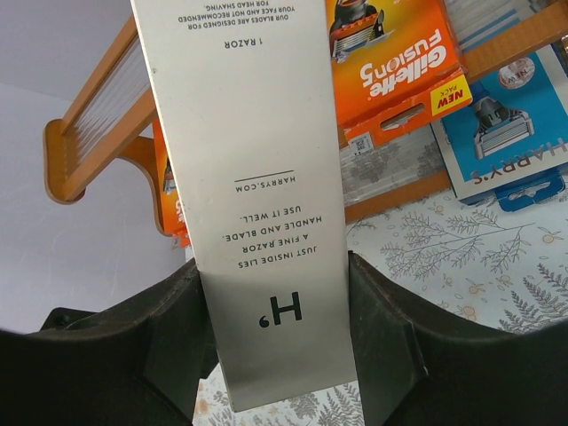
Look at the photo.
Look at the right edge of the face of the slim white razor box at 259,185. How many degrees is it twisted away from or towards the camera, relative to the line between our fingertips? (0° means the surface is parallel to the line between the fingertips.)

Away by 9 degrees.

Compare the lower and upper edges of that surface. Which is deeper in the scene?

Lower.

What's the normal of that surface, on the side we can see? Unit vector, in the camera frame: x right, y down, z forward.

[0.14, 0.25, -0.96]

